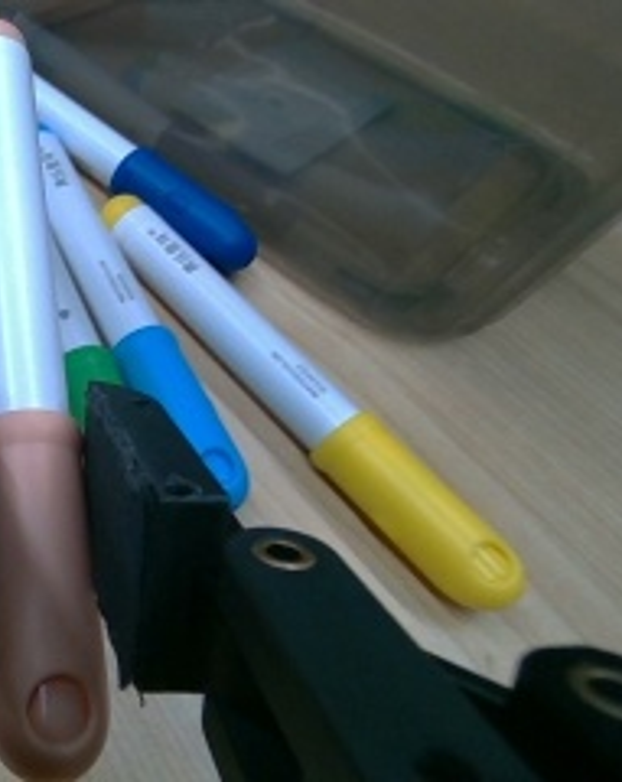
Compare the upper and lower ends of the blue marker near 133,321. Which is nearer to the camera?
lower
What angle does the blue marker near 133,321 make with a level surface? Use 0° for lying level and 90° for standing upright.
0°
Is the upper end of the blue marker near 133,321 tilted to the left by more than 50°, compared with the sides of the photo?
no
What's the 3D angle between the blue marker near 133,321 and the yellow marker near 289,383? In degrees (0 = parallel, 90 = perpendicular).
12°
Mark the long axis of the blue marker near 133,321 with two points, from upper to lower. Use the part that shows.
24,142 and 242,503
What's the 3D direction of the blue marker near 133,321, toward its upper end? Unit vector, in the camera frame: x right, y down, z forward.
[-0.52, -0.79, 0.31]
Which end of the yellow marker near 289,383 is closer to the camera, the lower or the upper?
lower
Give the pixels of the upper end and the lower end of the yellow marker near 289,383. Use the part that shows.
109,203 and 508,604
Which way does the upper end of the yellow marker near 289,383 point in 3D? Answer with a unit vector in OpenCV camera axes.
[-0.67, -0.73, 0.16]
